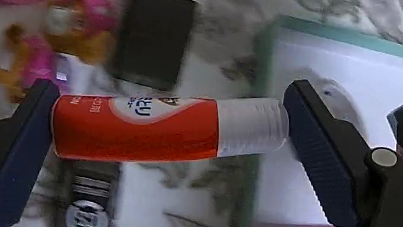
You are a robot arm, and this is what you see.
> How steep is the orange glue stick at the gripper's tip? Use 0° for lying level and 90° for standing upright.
12 deg.
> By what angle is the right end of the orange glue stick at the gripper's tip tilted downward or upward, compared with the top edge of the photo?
1 deg upward.
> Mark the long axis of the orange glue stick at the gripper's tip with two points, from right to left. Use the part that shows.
(288, 123) and (51, 127)
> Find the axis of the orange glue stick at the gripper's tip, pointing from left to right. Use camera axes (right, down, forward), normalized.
(0.99, -0.03, 0.12)
